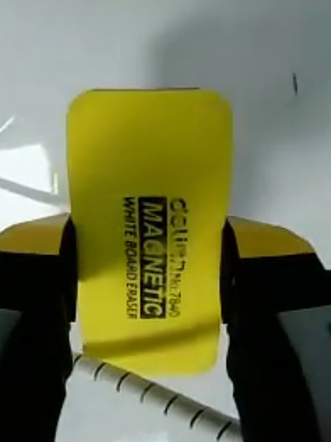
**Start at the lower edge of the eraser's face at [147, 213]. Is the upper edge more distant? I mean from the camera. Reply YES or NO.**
NO

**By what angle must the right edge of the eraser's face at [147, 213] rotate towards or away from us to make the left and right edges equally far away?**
Turn it towards us by 1°

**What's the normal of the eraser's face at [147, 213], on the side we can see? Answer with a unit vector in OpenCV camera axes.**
[0.07, 0.34, -0.94]

